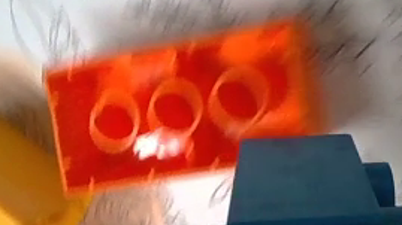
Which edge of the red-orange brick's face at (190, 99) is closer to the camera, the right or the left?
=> the right edge
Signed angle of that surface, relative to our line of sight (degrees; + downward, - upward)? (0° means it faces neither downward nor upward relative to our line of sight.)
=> 9
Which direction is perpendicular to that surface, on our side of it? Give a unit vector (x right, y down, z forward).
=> (-0.37, 0.16, -0.91)
